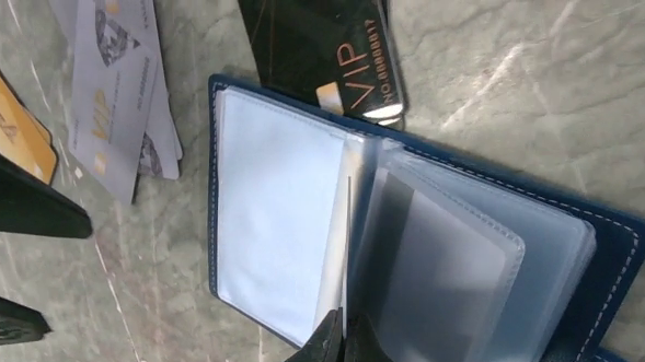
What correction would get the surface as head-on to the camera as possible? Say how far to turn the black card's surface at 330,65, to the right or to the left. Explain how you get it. Normal (right, down, forward): [-0.59, 0.22, -0.77]
Result: Turn it right by 36 deg
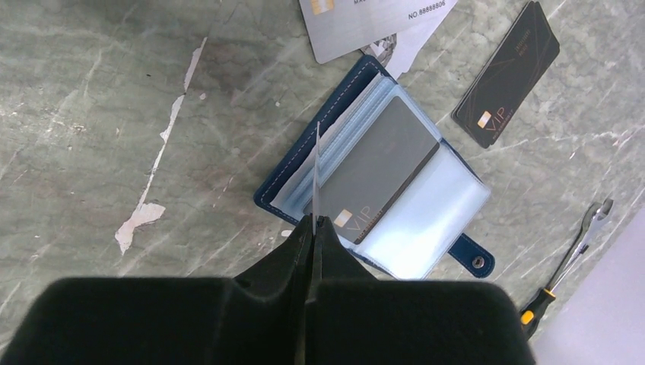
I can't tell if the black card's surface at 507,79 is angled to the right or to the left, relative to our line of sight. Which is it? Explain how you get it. Normal (right, down, forward): [0.41, 0.43, -0.80]
Result: Right
